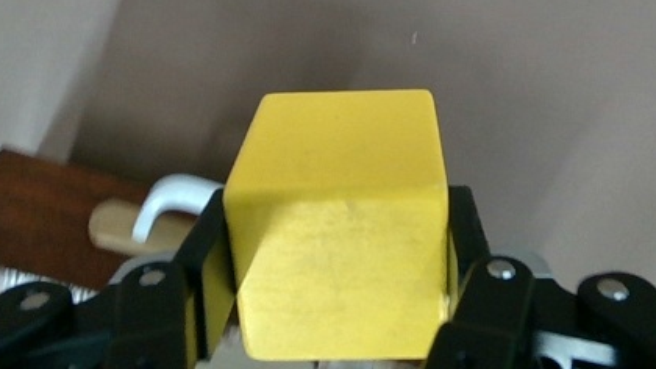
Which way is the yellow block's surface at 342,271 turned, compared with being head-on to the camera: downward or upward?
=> downward
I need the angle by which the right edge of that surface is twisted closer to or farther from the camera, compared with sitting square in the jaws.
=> closer to the camera by 4 degrees
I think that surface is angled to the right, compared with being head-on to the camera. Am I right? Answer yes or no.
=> no
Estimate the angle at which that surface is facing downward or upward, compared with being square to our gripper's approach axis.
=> downward by 8 degrees
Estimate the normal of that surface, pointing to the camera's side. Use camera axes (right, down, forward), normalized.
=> [-0.14, 0.52, -0.84]
